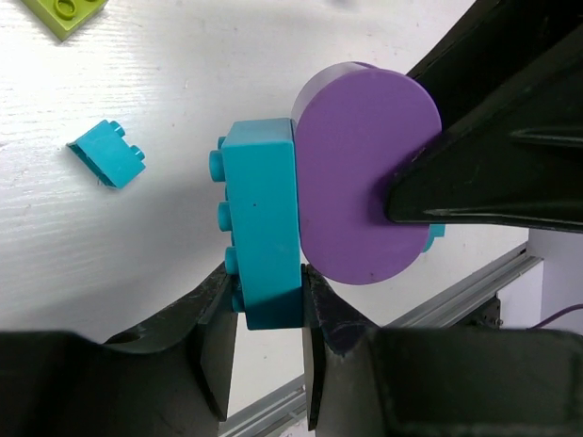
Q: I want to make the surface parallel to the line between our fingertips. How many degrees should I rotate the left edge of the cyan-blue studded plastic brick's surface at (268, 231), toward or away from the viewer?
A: turn it 1 degree toward the viewer
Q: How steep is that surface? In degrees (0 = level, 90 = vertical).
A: 42 degrees
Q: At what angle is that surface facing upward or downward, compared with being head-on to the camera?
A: 29 degrees down
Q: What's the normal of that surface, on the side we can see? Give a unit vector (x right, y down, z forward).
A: [-0.01, 0.45, -0.89]
